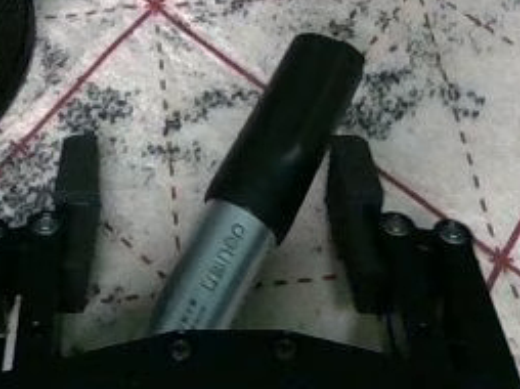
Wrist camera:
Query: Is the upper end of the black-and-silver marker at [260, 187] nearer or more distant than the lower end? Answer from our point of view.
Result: more distant
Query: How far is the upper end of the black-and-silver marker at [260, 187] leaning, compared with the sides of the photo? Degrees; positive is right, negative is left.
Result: 27
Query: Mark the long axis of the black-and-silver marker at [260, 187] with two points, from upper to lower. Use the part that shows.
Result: [336, 39] and [176, 348]
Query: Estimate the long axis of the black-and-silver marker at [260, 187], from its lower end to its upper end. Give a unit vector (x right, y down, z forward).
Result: x=0.46, y=-0.84, z=0.29
